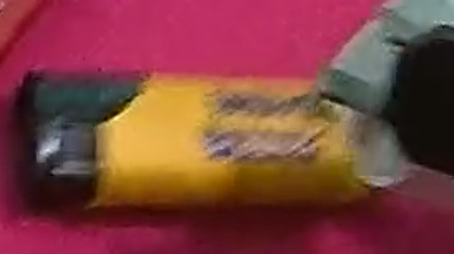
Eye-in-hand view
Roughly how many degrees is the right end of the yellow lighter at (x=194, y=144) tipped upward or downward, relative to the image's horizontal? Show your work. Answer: Ends: right (x=372, y=141); left (x=13, y=142)
Result: 0 degrees
